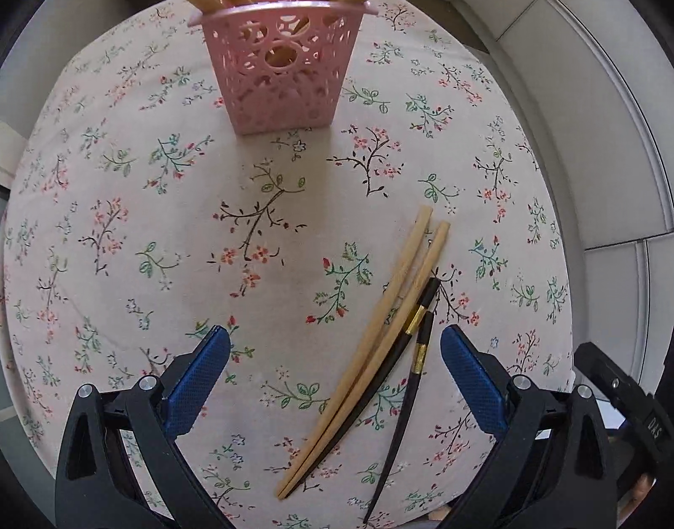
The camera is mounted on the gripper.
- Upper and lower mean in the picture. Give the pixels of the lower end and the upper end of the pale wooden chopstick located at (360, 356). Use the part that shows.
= (276, 495) and (428, 206)
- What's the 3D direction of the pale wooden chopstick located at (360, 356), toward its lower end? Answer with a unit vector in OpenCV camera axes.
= (-0.45, 0.88, -0.15)
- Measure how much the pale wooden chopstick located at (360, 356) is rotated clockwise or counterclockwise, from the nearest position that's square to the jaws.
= clockwise by 29 degrees
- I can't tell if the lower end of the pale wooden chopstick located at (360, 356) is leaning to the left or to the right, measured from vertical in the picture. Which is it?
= to the left
